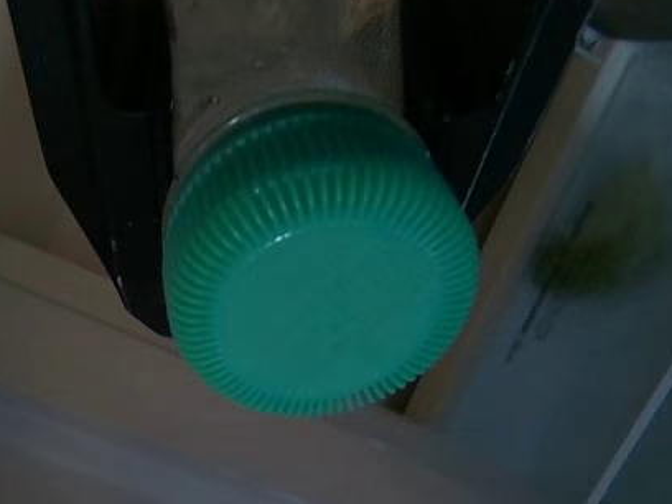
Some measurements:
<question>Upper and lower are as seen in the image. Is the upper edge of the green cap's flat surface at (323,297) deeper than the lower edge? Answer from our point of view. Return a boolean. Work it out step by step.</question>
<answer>Normal (right, down, forward): (0.24, 0.48, -0.84)
Result: False</answer>
